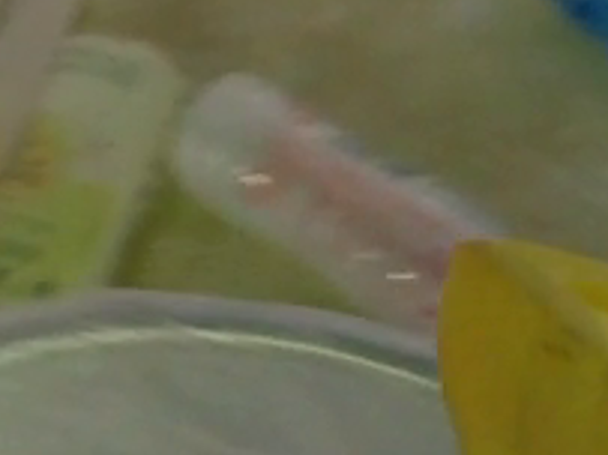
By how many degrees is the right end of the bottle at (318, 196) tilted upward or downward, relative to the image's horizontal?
37 deg downward

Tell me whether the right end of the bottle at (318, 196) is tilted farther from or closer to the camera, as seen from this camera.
Closer to the camera

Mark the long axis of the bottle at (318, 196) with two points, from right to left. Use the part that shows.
(453, 299) and (194, 101)

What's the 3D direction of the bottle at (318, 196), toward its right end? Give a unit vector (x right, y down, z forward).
x=0.74, y=0.58, z=-0.34

